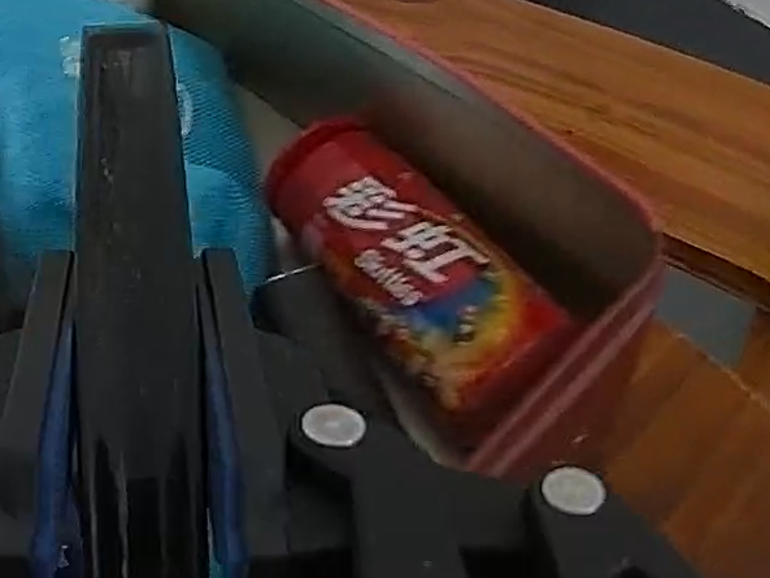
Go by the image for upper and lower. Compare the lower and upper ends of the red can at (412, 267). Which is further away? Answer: the upper end
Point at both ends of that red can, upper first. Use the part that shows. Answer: (295, 138) and (525, 396)
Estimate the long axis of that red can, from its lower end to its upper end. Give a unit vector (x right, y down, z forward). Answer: (-0.55, -0.64, 0.54)
